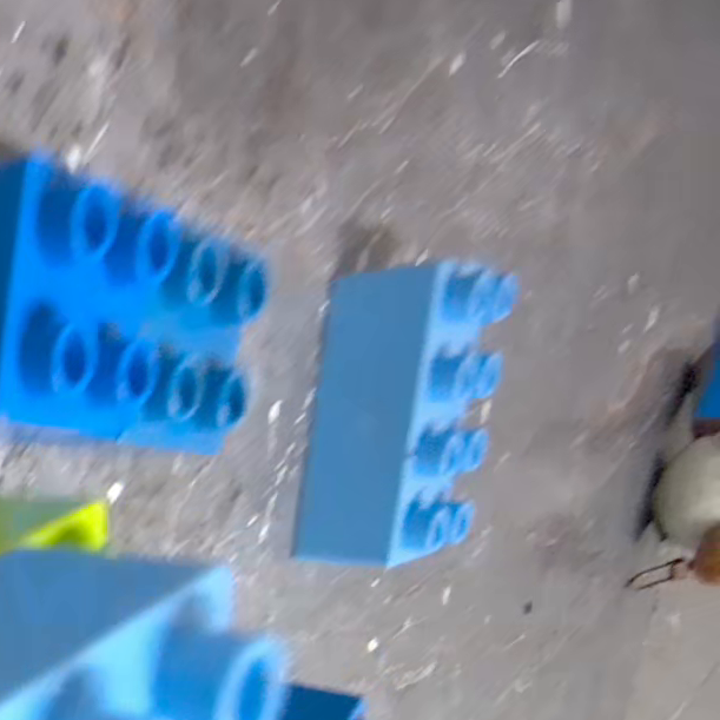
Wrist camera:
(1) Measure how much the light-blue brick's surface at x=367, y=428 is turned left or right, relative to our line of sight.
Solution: left by 18 deg
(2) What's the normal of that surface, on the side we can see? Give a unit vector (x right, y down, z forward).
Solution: x=-0.32, y=-0.02, z=-0.95
